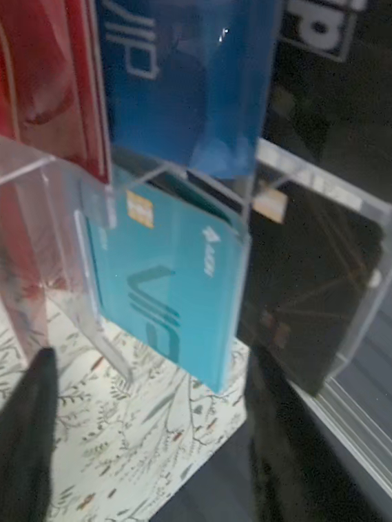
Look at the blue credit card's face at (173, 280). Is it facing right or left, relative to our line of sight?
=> Left
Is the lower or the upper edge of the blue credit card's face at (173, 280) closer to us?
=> Upper
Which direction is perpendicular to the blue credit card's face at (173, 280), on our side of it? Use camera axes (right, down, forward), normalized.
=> [-0.47, 0.72, -0.51]
